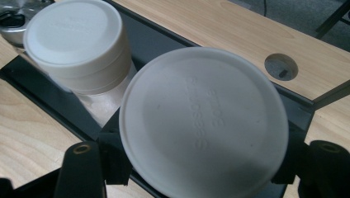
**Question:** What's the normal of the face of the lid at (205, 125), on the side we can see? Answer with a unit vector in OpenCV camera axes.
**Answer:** (-0.01, -0.45, -0.89)

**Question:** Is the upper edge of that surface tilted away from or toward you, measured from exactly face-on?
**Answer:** Away

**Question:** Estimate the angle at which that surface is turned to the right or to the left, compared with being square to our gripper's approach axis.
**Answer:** 1 degree left

